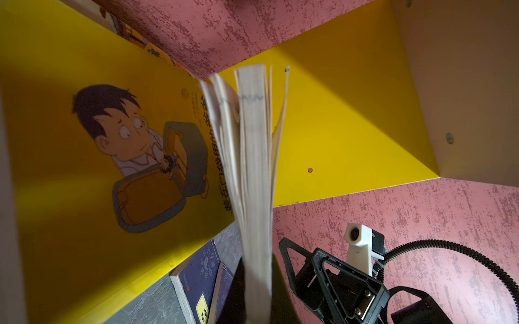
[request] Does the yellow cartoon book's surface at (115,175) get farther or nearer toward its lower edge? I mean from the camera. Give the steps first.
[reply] Normal (right, down, forward): (0.94, -0.20, -0.28)
Result: nearer
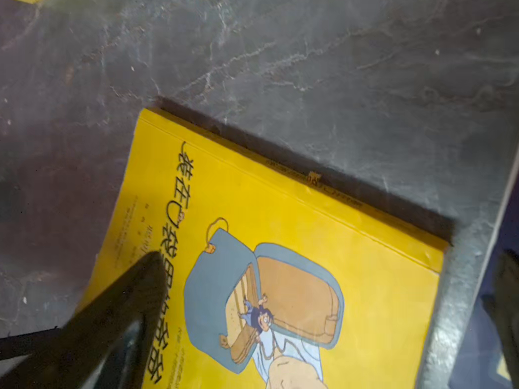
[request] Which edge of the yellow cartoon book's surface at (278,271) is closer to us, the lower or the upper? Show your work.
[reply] Normal (right, down, forward): (-0.65, 0.12, -0.75)
Result: upper
